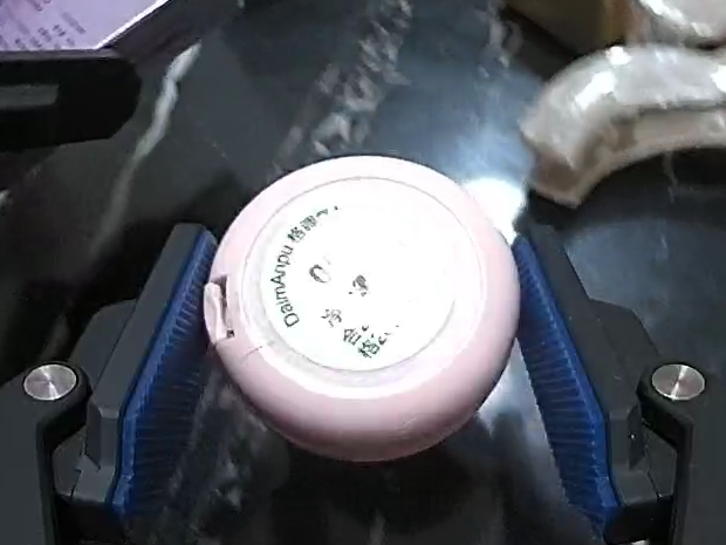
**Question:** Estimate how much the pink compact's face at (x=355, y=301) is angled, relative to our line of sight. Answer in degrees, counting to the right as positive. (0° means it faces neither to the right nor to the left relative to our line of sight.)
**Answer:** -5

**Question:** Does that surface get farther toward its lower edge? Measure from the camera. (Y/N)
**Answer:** N

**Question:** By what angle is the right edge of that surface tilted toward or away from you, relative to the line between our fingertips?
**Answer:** toward by 4 degrees

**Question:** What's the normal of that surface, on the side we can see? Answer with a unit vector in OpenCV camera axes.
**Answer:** (-0.07, -0.36, -0.93)

